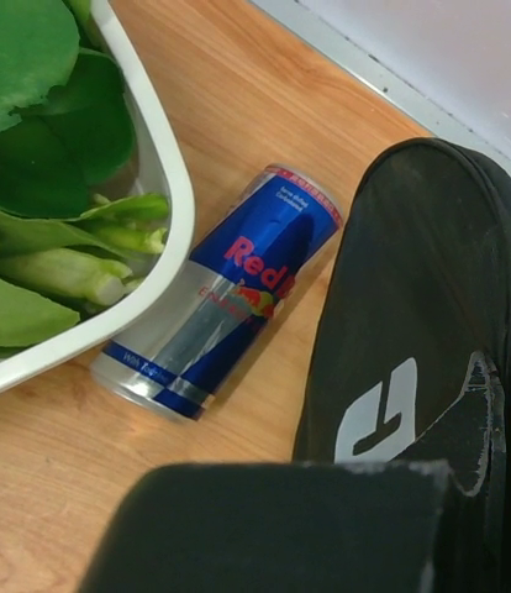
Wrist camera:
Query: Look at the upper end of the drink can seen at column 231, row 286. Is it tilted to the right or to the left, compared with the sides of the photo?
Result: Right.
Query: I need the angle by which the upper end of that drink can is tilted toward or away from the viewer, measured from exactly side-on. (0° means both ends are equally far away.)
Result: Away by 12°.
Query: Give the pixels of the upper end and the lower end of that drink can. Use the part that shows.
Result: column 312, row 181 and column 139, row 405
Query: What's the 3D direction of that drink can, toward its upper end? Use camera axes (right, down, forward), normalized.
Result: x=0.55, y=-0.81, z=0.21
